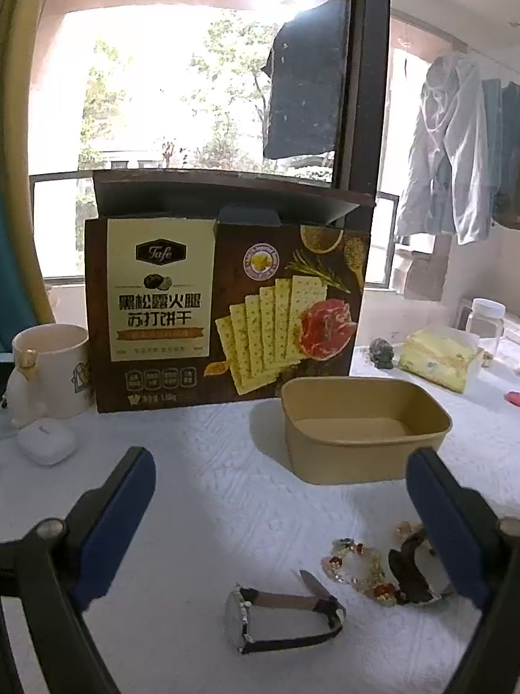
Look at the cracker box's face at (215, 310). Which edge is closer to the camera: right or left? Left.
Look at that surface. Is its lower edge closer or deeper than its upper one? Deeper.
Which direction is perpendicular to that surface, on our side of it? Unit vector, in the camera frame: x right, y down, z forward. (0.33, 0.38, -0.86)
